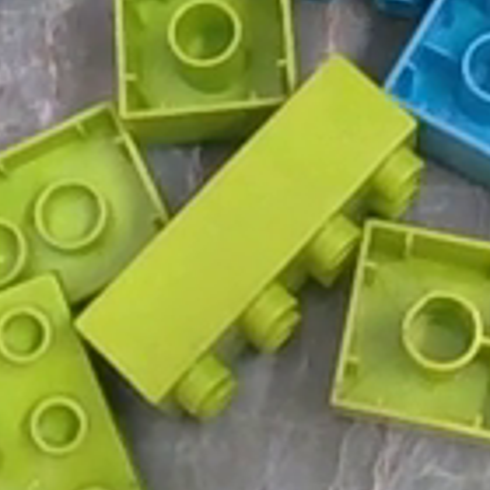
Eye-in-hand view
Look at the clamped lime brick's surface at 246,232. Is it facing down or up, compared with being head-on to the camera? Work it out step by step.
Normal (right, down, forward): x=-0.08, y=-0.17, z=-0.98
Result: Up.
